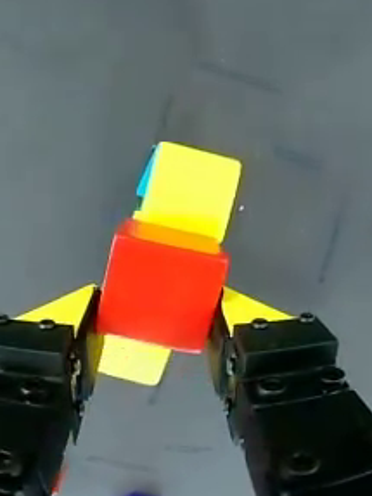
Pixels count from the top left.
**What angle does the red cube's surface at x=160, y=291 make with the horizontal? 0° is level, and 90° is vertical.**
3°.

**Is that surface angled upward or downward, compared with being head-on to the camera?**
Down.

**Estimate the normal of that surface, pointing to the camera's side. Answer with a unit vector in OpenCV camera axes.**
(0.07, 0.19, -0.98)

